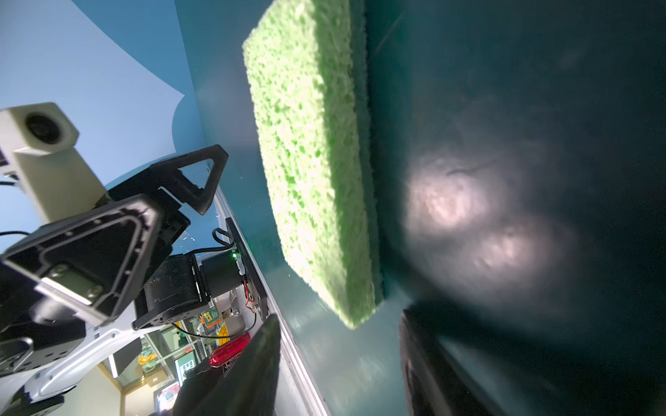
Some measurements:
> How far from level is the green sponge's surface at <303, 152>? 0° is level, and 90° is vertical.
3 degrees
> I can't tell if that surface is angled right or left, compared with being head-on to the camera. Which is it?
left
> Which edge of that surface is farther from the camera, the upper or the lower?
lower
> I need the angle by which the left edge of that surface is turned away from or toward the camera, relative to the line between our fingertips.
away by 53 degrees
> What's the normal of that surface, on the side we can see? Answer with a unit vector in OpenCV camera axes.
x=-0.79, y=0.28, z=-0.55
